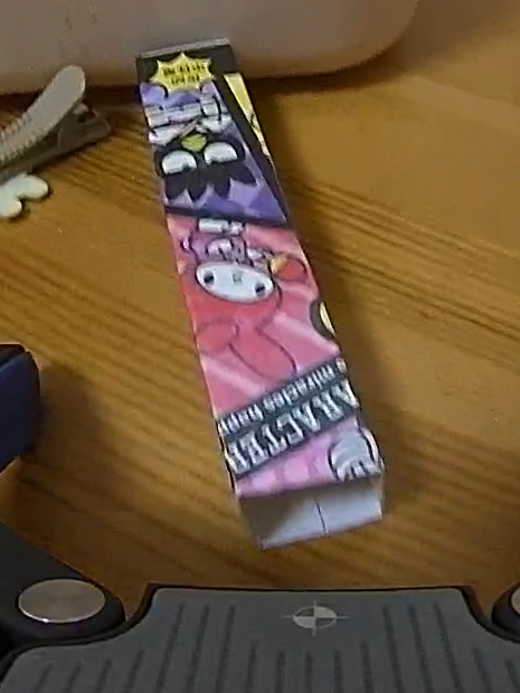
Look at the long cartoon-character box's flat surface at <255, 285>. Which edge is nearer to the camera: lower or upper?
the lower edge

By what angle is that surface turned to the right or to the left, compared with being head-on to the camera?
0 degrees

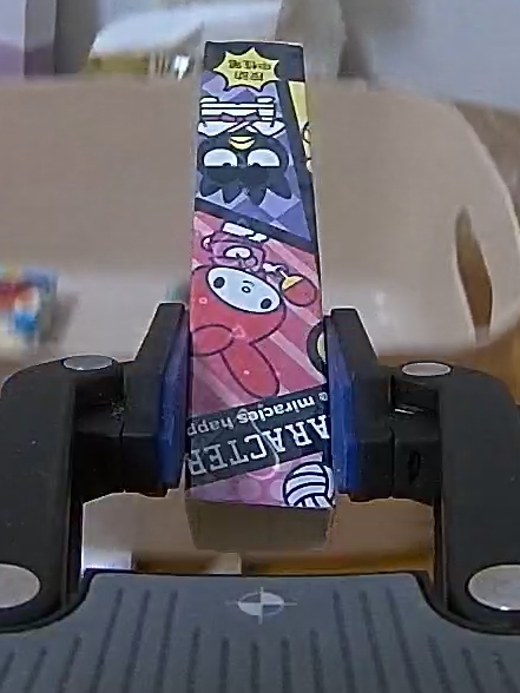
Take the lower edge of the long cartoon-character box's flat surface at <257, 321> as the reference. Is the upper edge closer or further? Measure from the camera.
further

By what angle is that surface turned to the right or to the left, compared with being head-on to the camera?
1 degree to the right

